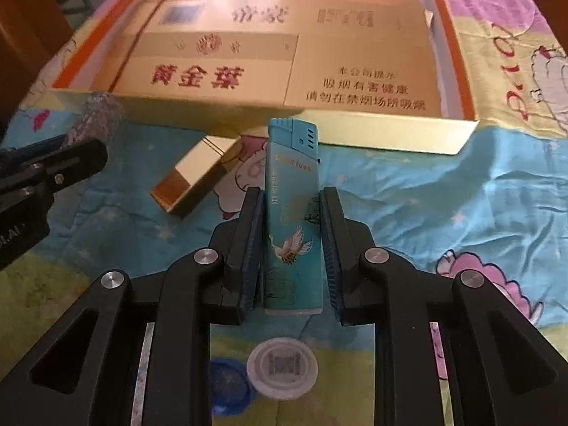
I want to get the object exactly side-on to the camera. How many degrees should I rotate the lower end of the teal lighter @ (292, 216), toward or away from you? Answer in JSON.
{"turn": "away", "degrees": 19}
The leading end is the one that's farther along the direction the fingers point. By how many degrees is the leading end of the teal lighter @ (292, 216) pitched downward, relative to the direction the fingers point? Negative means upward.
-40
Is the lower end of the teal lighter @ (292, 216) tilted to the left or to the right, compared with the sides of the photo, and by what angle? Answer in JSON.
{"direction": "right", "degrees": 1}
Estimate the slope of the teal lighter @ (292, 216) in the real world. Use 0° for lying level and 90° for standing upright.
2°.
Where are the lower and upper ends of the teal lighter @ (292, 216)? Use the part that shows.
(293, 314) and (291, 118)
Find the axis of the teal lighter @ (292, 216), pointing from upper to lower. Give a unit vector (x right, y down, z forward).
[0.00, 0.95, -0.30]
